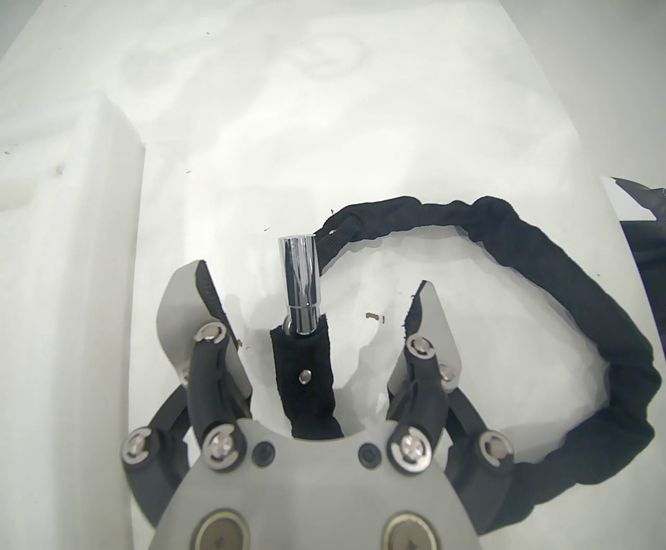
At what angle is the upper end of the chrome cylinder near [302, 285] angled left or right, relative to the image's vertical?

3 degrees left

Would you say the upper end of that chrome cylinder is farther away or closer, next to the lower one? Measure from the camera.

closer

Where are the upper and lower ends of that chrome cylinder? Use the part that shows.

[299, 235] and [304, 335]

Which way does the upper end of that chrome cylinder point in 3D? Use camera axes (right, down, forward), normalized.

[-0.04, -0.99, -0.10]

